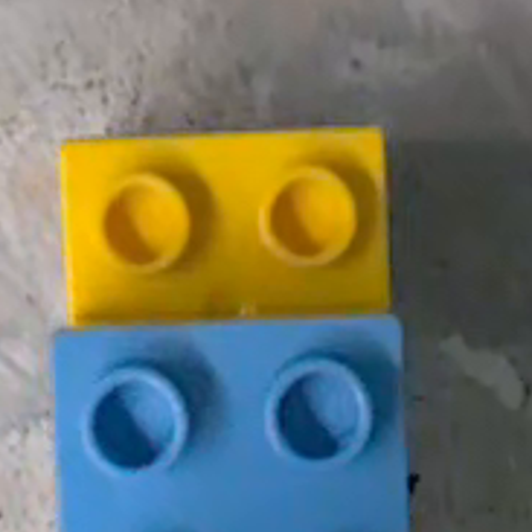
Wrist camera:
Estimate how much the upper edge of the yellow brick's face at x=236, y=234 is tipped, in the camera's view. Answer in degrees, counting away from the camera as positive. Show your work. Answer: Normal (right, down, forward): (0.06, 0.09, -0.99)
Result: -4
